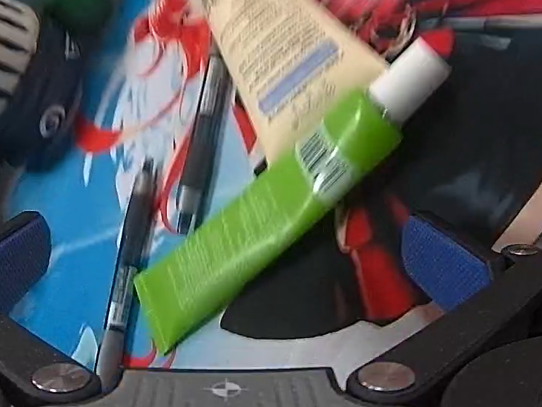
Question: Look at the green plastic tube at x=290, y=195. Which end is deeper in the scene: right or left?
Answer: the left end

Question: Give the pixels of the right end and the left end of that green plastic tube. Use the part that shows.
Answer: x=431, y=50 and x=142, y=332

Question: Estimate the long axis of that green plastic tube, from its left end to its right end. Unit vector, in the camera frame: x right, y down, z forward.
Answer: (0.64, -0.63, -0.45)

